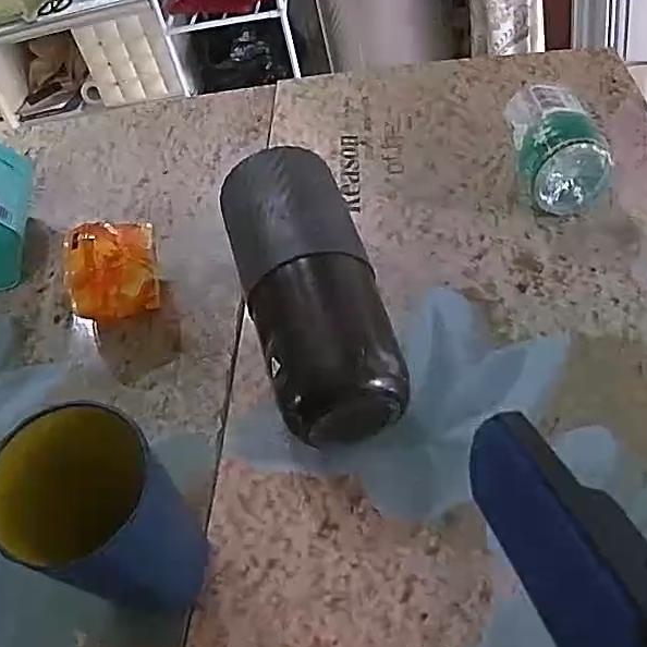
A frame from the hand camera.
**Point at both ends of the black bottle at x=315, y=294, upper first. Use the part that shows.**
x=275, y=147 and x=351, y=442

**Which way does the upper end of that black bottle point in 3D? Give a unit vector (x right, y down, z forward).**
(-0.22, -0.84, 0.49)

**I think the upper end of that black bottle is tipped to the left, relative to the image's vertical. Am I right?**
yes

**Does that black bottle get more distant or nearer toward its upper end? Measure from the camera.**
more distant

